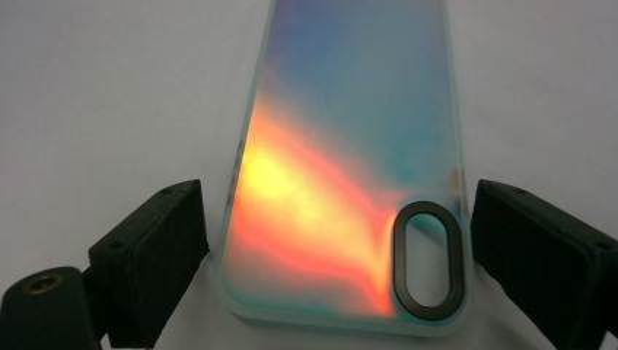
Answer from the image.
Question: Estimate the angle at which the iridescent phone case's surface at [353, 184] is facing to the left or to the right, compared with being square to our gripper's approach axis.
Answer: 3° left

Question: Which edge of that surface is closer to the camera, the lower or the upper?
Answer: lower

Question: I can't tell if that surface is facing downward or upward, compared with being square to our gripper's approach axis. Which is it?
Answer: up

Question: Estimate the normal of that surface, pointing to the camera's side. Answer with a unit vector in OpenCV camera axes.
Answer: [-0.03, -0.41, -0.91]

